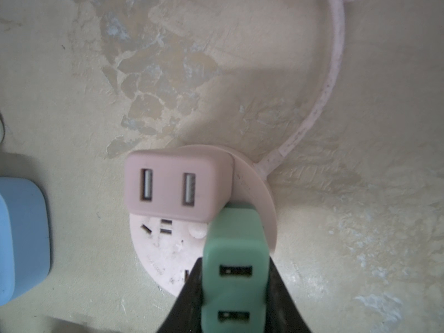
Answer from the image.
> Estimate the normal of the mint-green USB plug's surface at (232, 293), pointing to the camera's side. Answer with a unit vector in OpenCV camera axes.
(-0.06, 0.14, -0.99)
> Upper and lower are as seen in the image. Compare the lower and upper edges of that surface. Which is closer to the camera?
The upper edge.
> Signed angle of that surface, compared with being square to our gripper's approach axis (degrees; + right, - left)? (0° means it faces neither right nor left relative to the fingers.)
-1
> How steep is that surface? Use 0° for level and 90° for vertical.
9°.
